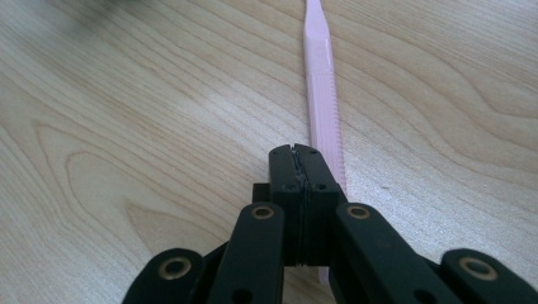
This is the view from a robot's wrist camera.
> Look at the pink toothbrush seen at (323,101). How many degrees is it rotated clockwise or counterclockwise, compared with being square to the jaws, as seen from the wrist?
5° CCW.
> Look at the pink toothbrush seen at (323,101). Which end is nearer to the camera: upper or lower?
Lower.
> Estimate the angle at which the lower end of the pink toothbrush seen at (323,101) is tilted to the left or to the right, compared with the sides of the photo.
8° right.
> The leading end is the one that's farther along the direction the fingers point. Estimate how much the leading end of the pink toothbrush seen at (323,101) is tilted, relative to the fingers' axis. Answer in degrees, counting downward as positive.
-55
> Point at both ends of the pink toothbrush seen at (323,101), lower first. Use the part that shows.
(335,192) and (309,0)
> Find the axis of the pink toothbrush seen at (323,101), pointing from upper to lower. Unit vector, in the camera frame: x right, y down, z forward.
[0.06, 0.96, -0.29]
